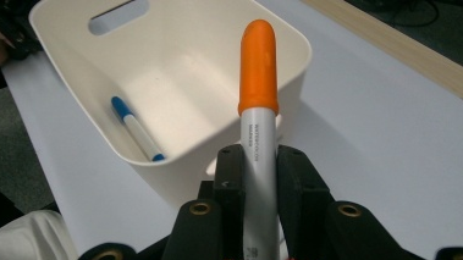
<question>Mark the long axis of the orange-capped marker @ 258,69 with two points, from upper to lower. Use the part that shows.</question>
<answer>259,20 and 258,114</answer>
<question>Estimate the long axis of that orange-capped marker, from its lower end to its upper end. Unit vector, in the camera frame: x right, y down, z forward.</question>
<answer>[0.04, -0.93, 0.37]</answer>
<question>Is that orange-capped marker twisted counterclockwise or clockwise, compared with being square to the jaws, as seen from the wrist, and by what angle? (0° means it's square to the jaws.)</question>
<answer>Clockwise by 2°</answer>
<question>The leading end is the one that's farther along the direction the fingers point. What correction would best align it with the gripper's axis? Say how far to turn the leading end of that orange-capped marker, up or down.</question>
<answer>Turn it down by 54°</answer>
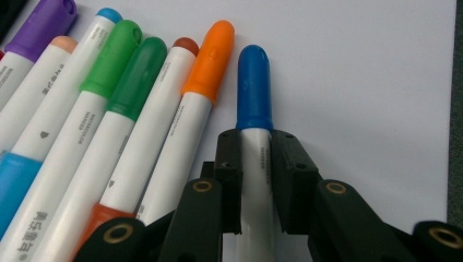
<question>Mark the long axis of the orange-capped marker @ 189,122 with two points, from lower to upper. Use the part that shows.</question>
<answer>152,226 and 226,21</answer>
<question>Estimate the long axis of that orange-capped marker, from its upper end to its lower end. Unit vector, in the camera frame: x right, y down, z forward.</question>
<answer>[-0.27, 0.91, -0.30]</answer>
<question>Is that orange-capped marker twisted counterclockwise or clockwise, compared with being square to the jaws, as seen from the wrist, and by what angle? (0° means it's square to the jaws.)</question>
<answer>Clockwise by 19°</answer>
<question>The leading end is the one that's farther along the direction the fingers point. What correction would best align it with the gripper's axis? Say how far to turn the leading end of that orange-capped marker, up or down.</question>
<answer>Turn it down by 54°</answer>
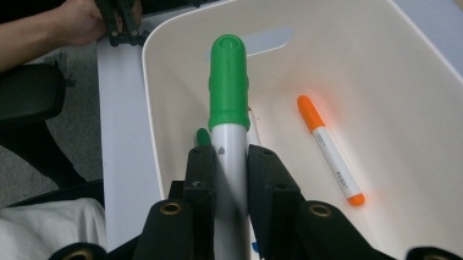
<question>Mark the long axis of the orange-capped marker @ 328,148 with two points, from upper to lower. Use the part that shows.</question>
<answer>299,96 and 359,205</answer>
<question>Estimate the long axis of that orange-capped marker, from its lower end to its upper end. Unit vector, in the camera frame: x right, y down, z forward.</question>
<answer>[-0.32, -0.83, 0.45]</answer>
